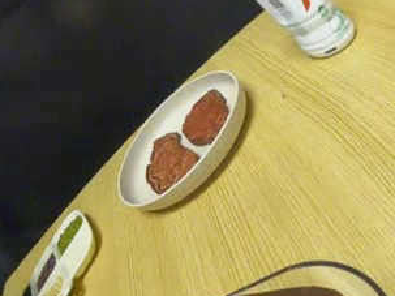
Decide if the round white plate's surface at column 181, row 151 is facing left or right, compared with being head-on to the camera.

Left

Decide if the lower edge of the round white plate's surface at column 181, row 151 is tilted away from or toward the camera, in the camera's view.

Toward the camera

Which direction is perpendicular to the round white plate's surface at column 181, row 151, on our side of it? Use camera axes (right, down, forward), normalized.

(-0.71, -0.54, -0.46)

